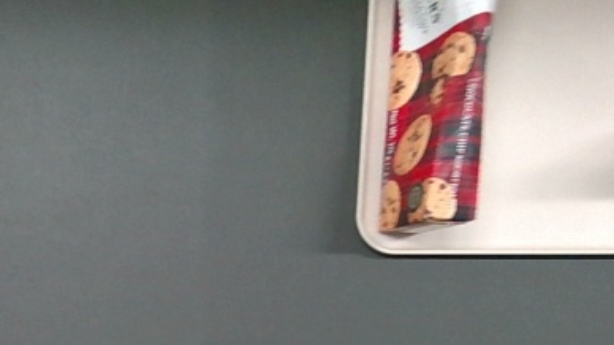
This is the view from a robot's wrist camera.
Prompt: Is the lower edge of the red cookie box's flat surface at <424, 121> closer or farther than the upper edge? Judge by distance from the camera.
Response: closer

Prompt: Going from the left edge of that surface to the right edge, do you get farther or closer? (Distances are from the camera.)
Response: closer

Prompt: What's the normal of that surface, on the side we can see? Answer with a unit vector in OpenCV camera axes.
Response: (-0.85, -0.15, -0.50)

